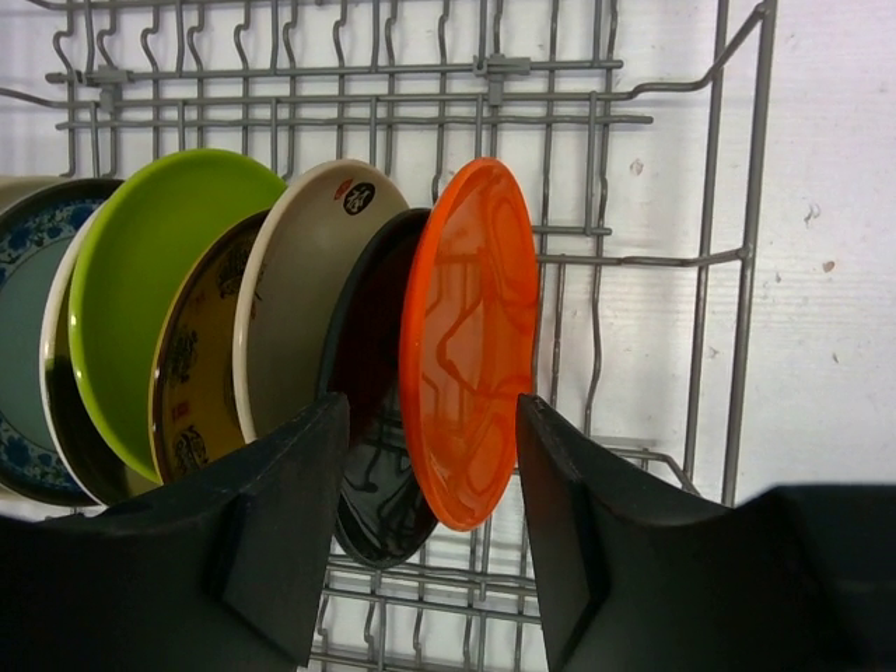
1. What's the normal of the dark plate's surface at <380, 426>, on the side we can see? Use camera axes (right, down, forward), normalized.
(0.88, 0.10, -0.46)
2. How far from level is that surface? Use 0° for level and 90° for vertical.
71°
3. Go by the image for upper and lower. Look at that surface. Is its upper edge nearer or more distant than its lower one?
Nearer
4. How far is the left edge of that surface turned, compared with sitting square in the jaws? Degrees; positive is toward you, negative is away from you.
62
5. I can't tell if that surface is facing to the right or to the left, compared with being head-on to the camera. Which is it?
To the right
